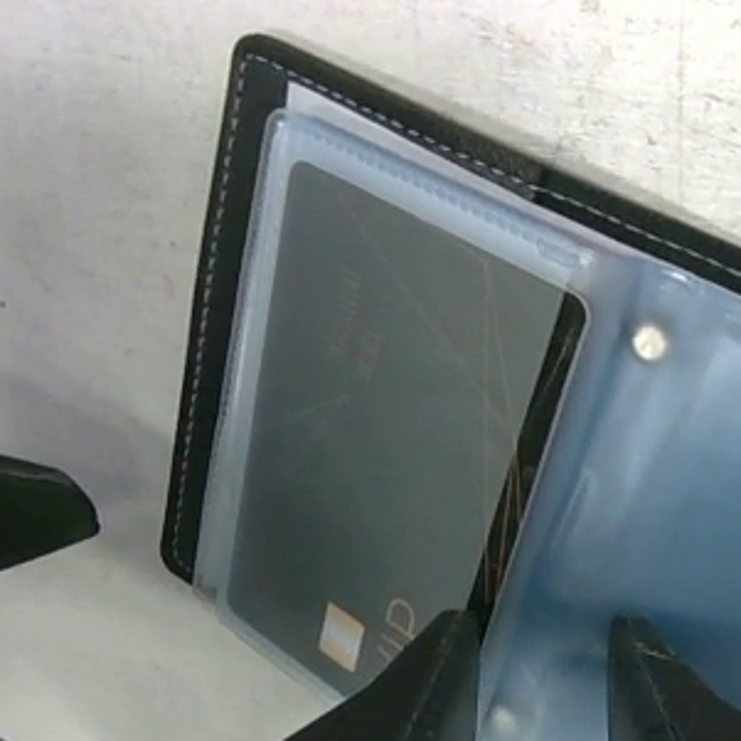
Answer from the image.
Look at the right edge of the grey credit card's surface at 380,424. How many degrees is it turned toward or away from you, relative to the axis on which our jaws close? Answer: 31° toward me
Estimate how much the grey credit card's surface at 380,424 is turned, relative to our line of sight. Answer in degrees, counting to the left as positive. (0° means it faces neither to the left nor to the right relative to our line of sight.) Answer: 42
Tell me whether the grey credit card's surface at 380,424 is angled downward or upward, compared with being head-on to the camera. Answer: downward
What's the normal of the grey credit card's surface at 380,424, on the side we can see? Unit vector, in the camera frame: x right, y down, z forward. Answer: (-0.66, 0.19, -0.73)
